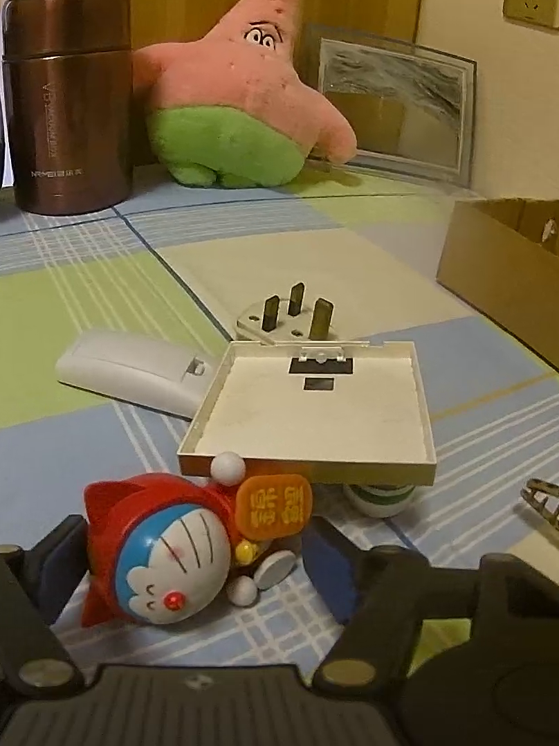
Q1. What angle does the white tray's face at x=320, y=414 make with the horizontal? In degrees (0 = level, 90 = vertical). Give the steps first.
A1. Normal (right, down, forward): (-0.10, -0.90, -0.43)
Up: (0.16, -0.78, -0.61)
Result: 19 degrees

